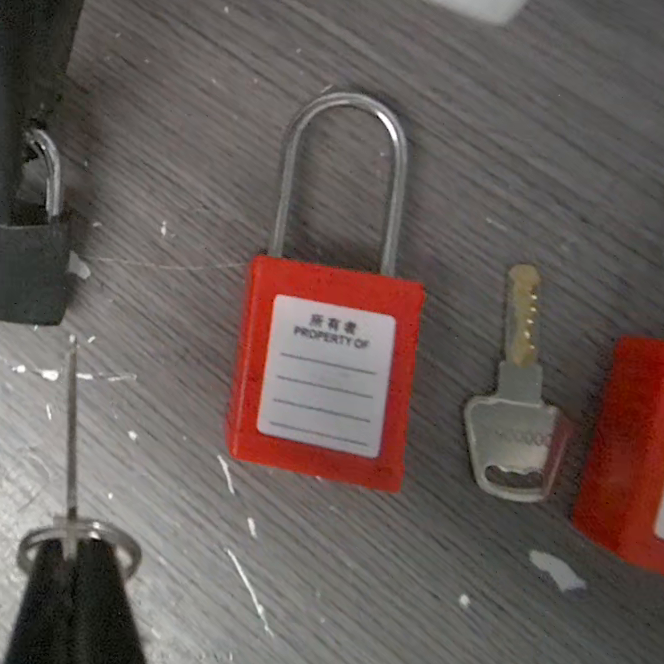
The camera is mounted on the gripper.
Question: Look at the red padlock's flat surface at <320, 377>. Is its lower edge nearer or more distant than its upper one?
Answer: more distant

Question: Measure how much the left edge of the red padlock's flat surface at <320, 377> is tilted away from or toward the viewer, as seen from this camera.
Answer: 11° toward the viewer

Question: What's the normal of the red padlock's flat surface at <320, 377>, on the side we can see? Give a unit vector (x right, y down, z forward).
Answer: [0.21, 0.10, -0.97]

